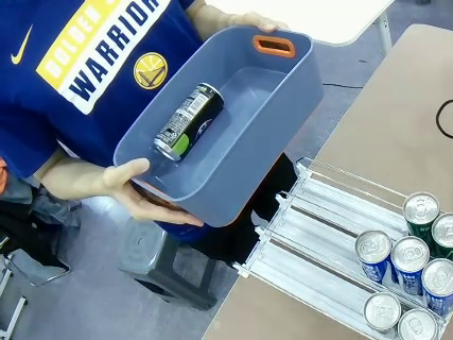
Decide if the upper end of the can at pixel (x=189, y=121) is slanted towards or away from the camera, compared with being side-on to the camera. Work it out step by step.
Ends: upper (x=215, y=89); lower (x=163, y=155)
Axis, lower to upper (right, down, forward): (0.58, -0.80, 0.16)
Result: away
